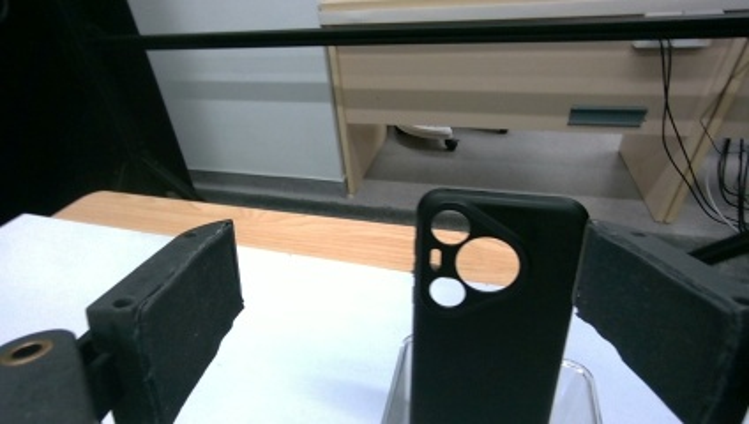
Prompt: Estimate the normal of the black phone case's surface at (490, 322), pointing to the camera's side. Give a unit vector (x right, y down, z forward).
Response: [-0.24, 0.36, -0.90]

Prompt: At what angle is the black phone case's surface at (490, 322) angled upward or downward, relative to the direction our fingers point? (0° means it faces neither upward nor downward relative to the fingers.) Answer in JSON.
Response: {"direction": "down", "degrees": 4}

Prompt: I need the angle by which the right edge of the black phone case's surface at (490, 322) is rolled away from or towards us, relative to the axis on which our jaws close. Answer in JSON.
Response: {"direction": "towards", "degrees": 14}

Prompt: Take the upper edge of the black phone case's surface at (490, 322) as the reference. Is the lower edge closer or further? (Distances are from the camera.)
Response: Further.

